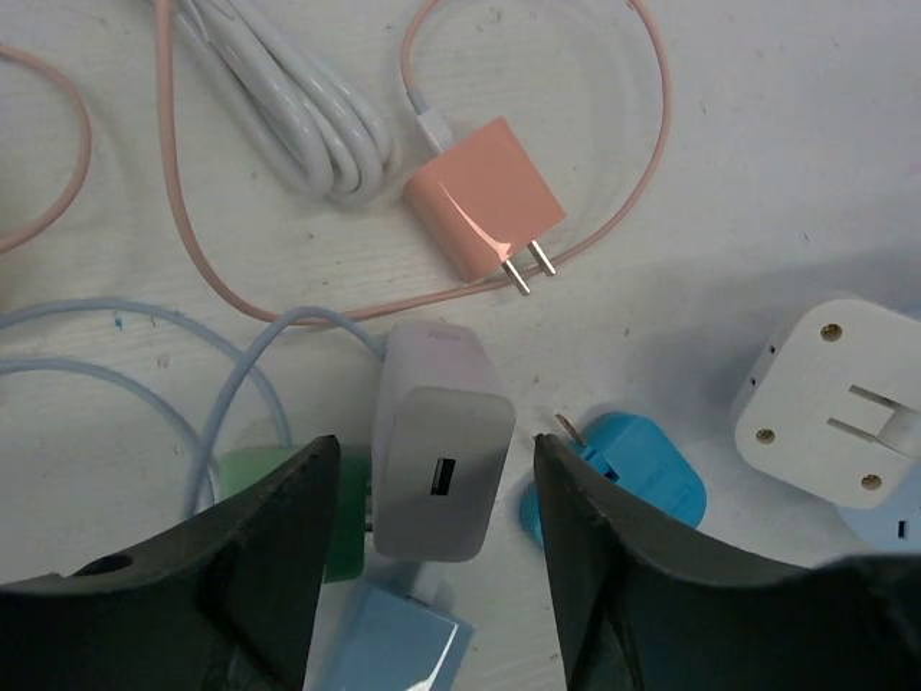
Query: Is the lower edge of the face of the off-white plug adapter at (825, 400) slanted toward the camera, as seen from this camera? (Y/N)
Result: N
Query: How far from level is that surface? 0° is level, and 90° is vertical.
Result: 34 deg
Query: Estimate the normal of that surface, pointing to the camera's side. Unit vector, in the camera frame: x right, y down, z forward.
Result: [-0.25, 0.32, -0.92]
